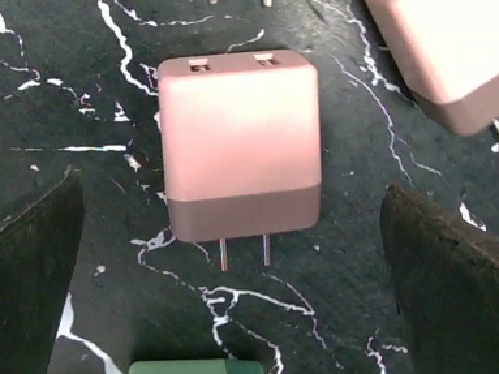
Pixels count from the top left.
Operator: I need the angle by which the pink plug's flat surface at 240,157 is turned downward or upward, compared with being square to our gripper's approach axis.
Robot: 34 degrees upward
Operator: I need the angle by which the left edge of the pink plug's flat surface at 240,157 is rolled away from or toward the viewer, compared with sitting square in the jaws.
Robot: 7 degrees toward the viewer
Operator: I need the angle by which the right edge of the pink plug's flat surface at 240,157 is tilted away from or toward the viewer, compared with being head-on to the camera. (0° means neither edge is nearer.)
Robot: 8 degrees away from the viewer
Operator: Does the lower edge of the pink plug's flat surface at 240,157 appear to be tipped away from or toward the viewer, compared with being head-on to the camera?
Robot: Away from the viewer
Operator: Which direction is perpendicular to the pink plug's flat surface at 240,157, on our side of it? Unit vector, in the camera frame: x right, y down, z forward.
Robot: [0.14, 0.40, -0.91]
